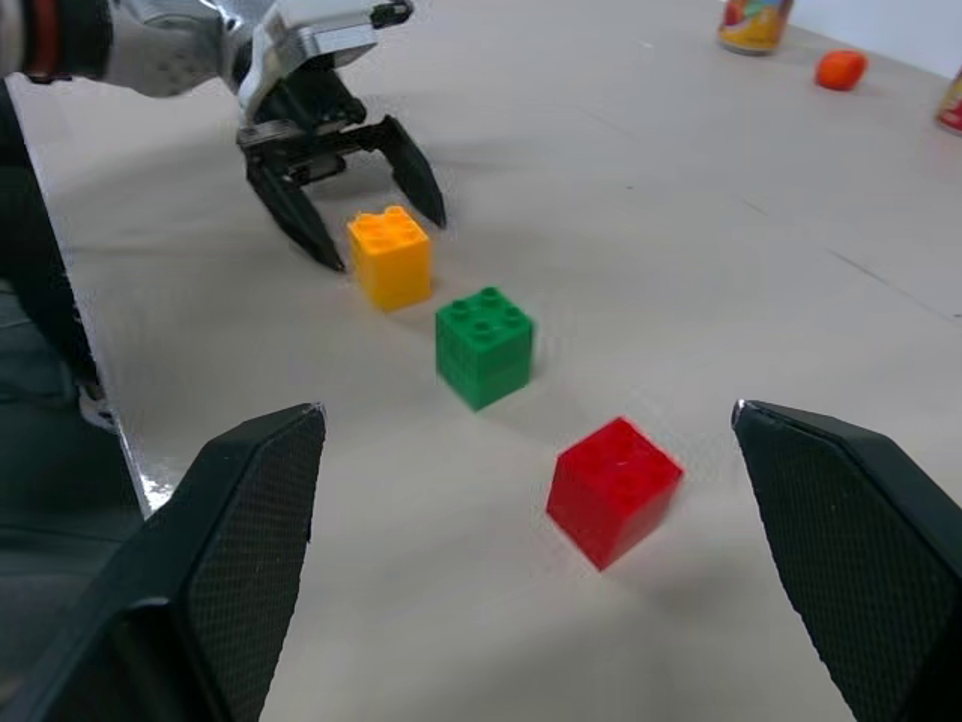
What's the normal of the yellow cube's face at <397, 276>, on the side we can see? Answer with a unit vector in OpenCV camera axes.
[0.47, 0.64, -0.61]
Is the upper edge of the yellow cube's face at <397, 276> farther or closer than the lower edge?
closer
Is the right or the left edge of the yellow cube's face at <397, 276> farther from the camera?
right
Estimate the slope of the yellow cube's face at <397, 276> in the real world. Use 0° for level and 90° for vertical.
90°
